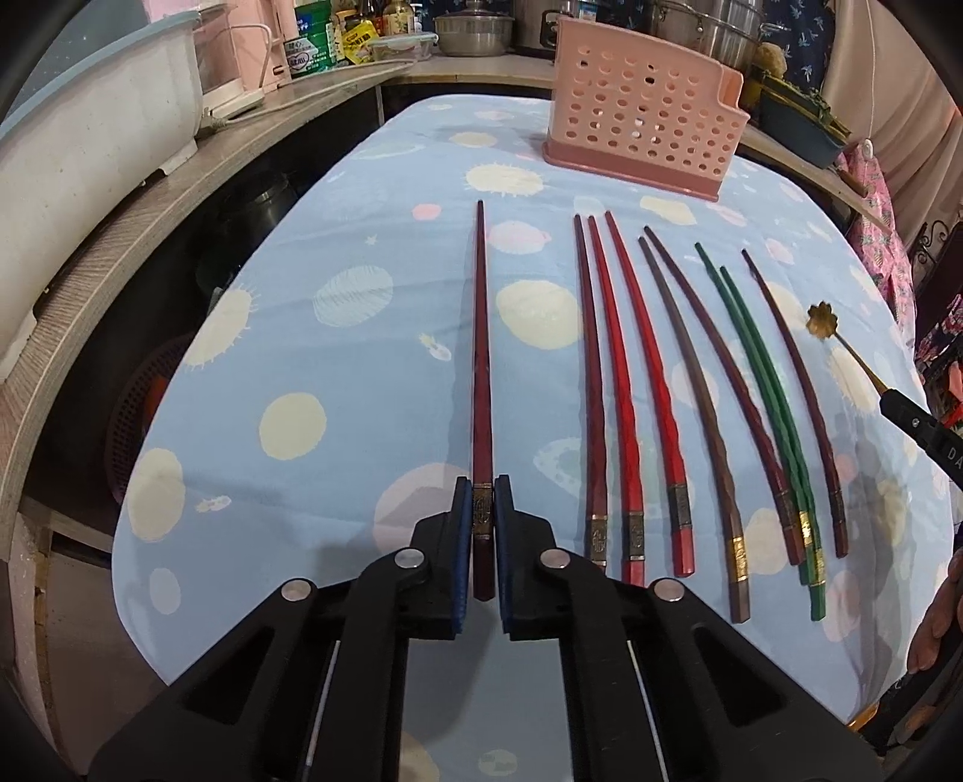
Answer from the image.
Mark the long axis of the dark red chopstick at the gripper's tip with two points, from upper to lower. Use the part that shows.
[479, 201] and [484, 601]
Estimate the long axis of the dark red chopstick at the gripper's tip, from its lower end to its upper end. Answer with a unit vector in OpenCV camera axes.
(-0.01, -0.83, 0.55)
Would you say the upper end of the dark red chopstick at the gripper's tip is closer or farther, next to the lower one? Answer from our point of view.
farther
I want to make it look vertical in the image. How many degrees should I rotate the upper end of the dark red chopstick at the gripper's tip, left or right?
turn it right by 1°
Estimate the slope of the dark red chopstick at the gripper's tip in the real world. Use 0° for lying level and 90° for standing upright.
3°
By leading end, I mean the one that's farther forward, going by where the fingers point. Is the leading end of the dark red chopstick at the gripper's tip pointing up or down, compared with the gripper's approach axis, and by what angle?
up by 41°
